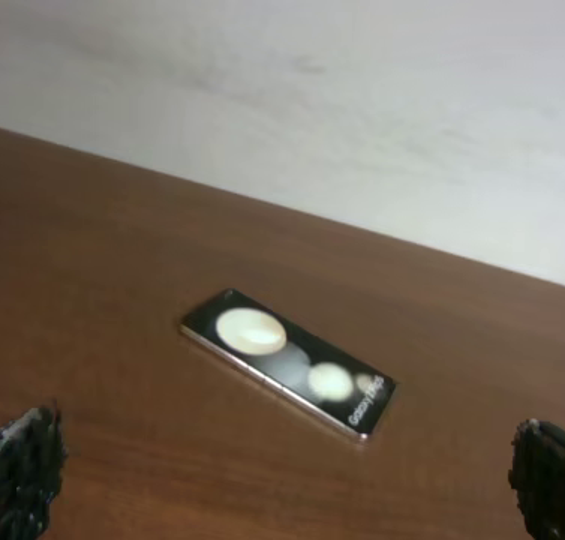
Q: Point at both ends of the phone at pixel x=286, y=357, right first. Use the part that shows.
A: x=381, y=417 and x=195, y=299
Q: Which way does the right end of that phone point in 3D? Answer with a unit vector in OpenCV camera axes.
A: x=0.81, y=0.46, z=-0.37
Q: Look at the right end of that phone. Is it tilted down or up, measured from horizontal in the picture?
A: Down
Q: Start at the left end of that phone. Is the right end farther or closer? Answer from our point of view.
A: Closer
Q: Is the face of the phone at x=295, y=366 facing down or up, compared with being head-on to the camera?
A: Up
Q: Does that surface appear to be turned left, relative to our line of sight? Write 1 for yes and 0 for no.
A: 0
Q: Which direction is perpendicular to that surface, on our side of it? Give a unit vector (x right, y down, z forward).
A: x=0.23, y=-0.82, z=-0.52
